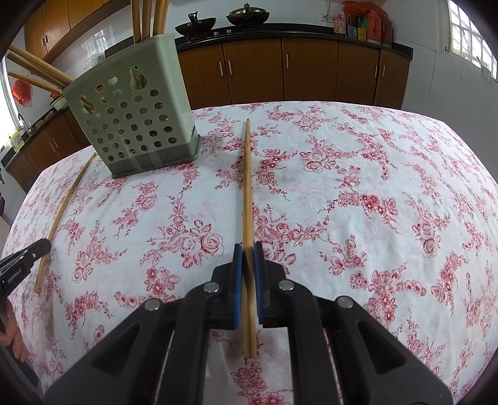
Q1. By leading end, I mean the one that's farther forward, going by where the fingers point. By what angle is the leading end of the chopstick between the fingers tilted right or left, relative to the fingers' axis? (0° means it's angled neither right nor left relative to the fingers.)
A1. left by 1 degree

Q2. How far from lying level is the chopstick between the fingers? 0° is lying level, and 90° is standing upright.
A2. 1 degree

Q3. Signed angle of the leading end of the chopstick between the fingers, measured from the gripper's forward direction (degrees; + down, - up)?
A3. -37

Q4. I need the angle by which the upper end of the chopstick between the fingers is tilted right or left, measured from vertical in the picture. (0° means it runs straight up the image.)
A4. left by 1 degree

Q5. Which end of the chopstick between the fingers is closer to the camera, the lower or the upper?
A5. the lower end

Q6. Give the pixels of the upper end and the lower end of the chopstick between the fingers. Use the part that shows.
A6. <246, 118> and <250, 358>

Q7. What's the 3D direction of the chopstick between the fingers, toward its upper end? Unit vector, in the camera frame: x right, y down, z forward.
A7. [-0.01, -0.78, 0.63]

